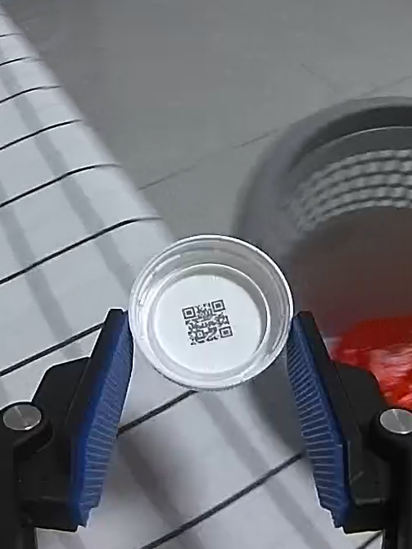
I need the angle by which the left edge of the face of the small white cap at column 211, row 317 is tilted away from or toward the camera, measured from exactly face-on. 5 degrees toward
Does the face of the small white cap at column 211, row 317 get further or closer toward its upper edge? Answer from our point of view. further
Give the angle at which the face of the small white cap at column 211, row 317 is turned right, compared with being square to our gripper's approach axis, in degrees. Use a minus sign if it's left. 5
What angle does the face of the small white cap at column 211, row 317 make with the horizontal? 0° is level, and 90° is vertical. 14 degrees
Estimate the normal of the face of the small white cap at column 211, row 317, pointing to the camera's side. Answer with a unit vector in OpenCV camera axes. [0.07, -0.32, -0.94]
